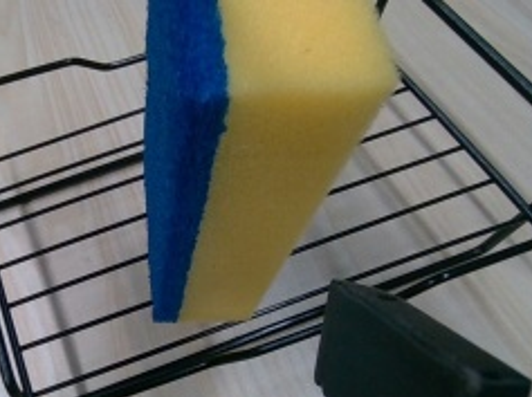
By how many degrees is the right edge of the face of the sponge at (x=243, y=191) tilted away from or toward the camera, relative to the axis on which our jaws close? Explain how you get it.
Normal (right, down, forward): (0.16, 0.83, -0.53)
Line between the fingertips: (0.94, 0.03, 0.33)
Result: 0 degrees.
